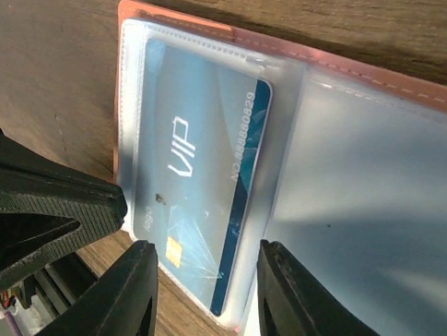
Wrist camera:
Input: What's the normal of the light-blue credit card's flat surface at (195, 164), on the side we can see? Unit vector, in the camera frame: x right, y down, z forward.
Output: x=-0.67, y=0.27, z=-0.69
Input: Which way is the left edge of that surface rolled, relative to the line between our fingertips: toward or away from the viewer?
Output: Away.
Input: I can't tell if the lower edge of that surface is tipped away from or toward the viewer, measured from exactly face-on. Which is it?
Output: Away.
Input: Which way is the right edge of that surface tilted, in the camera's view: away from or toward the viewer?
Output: Toward.
